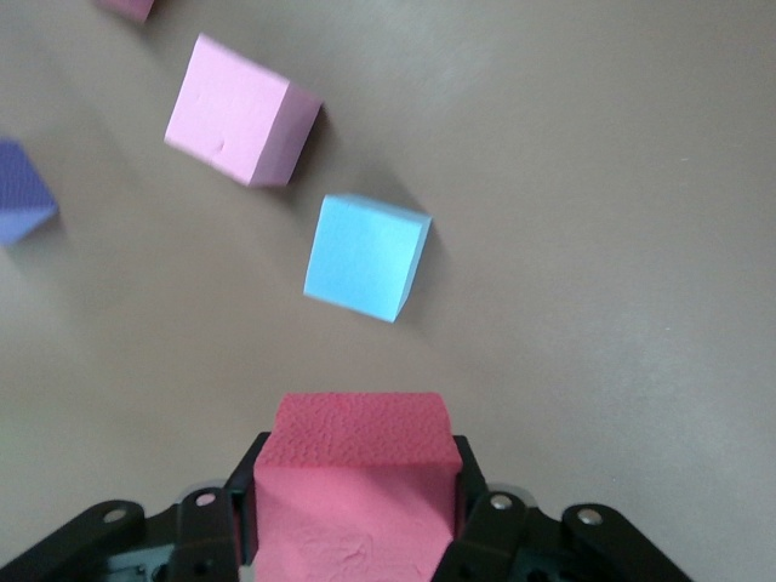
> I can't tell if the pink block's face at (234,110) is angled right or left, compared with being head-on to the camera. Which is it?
left
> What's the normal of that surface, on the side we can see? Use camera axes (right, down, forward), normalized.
(-0.18, 0.22, -0.96)
